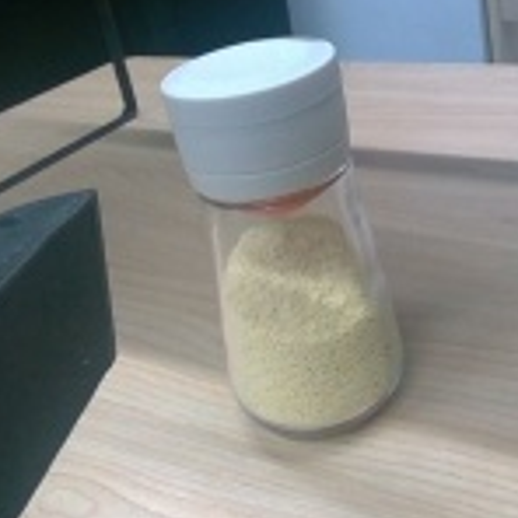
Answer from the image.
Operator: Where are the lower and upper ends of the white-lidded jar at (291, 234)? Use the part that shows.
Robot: (329, 432) and (255, 41)
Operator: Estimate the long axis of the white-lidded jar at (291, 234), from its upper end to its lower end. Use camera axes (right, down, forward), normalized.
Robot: [0.18, 0.81, 0.56]
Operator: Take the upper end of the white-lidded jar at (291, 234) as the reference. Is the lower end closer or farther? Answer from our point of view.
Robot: farther
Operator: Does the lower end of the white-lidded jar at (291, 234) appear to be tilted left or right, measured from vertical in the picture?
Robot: right
